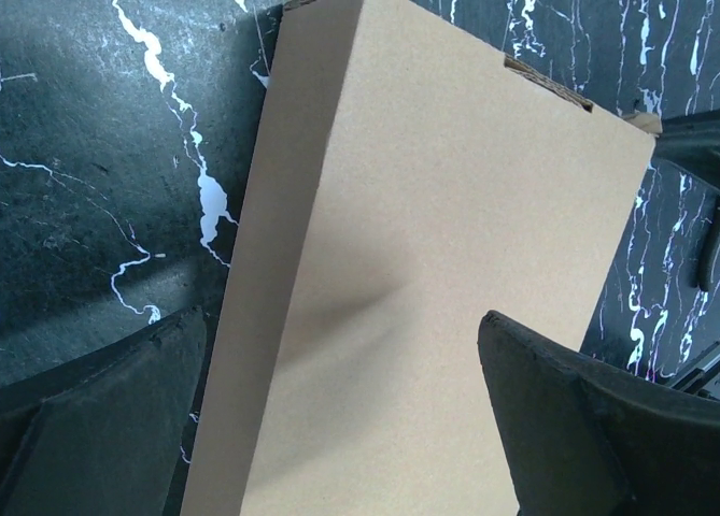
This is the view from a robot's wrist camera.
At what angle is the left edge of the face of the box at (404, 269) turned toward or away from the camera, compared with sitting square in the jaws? toward by 30°
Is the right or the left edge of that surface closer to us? left
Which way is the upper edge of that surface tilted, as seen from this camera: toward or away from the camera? toward
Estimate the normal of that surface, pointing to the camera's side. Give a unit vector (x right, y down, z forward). x=0.53, y=0.29, z=-0.80
